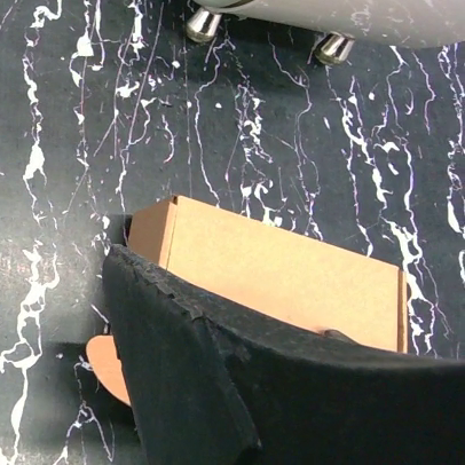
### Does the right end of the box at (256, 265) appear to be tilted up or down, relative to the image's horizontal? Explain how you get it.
Ends: right (417, 327); left (133, 217)
Result: Down

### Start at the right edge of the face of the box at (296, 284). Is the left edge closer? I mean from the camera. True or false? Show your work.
Normal (right, down, forward): x=0.60, y=-0.20, z=-0.77
Result: True

